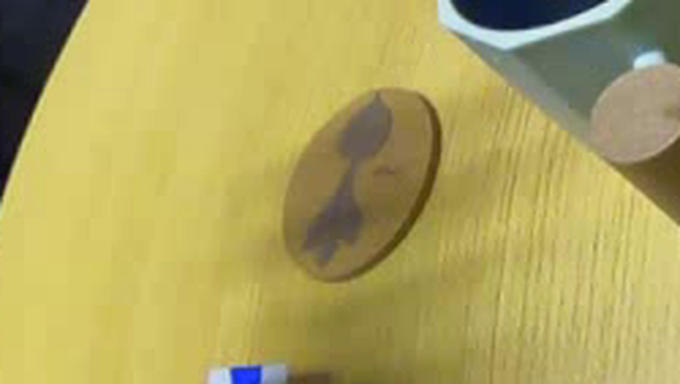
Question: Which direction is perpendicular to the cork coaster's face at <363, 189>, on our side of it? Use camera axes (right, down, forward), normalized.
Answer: x=-0.70, y=-0.38, z=-0.60

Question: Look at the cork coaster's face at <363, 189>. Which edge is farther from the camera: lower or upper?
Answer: upper

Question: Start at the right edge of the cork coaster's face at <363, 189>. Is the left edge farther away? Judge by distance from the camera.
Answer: yes

